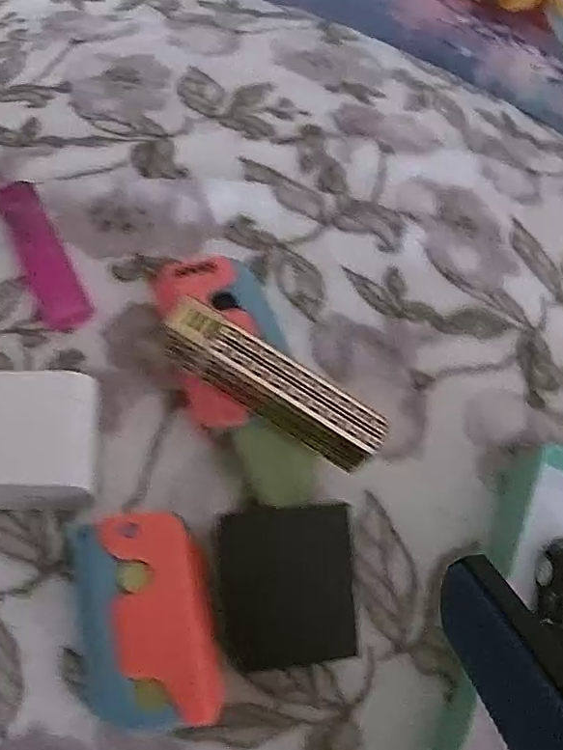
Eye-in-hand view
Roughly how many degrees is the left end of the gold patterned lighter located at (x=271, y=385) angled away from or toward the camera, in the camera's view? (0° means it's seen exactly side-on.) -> 3° toward the camera.
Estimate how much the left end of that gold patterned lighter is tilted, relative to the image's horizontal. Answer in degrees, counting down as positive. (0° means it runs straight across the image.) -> -34
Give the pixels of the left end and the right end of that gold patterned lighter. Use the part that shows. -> (x=166, y=316) and (x=374, y=455)
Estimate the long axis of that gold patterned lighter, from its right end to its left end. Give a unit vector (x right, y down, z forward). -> (-0.83, -0.55, -0.05)
